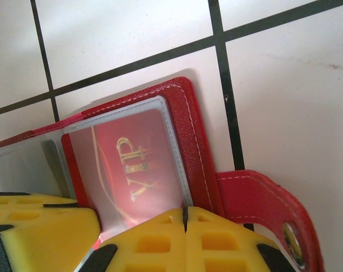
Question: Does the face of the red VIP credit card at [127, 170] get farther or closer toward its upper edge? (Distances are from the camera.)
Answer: closer

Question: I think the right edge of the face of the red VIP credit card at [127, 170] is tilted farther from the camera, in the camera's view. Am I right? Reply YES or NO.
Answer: NO

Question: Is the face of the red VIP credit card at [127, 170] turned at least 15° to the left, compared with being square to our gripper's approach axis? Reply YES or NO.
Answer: YES

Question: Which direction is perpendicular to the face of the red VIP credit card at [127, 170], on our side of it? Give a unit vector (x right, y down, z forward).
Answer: (-0.43, 0.12, -0.89)

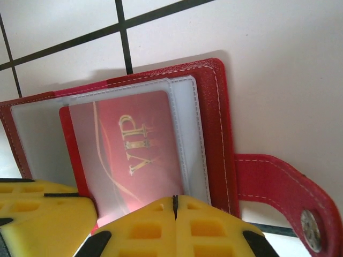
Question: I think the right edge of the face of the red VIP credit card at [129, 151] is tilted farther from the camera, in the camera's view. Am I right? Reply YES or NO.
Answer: NO

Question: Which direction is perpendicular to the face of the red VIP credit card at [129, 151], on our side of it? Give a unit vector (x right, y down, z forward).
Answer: (-0.31, 0.21, -0.93)

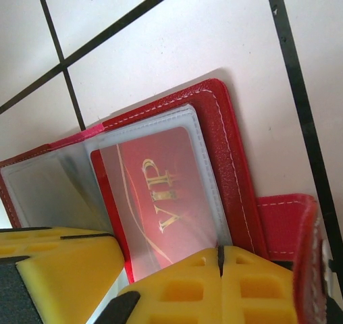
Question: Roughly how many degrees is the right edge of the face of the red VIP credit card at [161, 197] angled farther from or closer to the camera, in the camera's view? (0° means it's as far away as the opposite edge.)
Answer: closer by 41°

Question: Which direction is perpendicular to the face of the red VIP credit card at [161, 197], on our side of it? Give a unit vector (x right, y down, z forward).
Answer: (-0.61, 0.19, -0.77)

